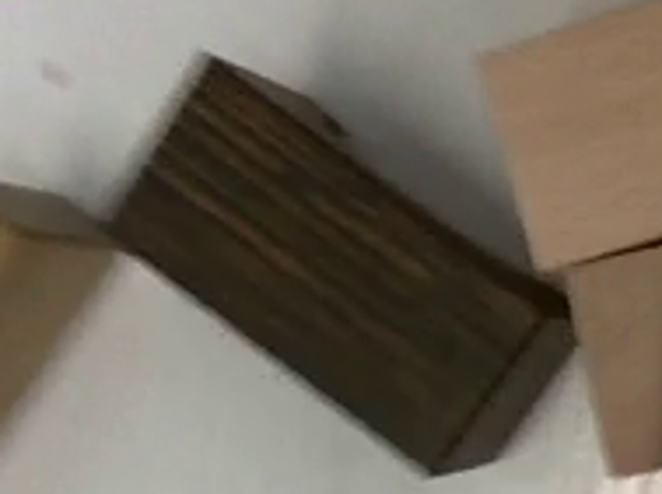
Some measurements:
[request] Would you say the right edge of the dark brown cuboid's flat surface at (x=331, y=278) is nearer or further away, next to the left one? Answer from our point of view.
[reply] nearer
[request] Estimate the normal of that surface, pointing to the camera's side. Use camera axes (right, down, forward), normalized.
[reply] x=-0.40, y=-0.06, z=-0.92
